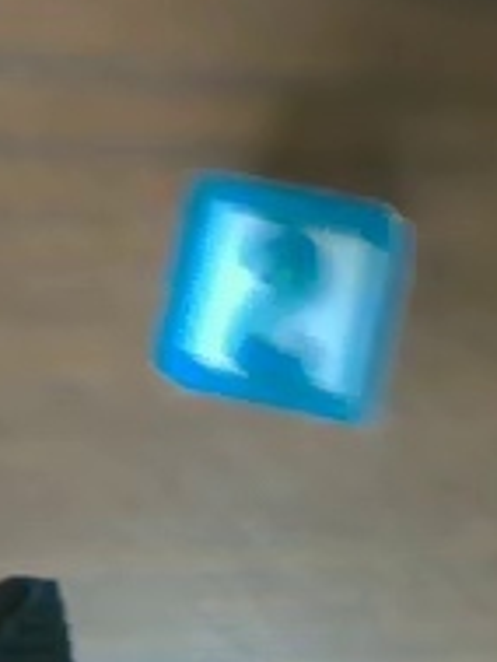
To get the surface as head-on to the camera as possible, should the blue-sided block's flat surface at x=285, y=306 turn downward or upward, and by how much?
Turn it downward by 2°
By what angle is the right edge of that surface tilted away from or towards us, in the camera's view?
Towards us by 8°
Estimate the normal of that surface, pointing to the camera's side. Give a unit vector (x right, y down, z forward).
x=-0.17, y=-0.01, z=-0.99
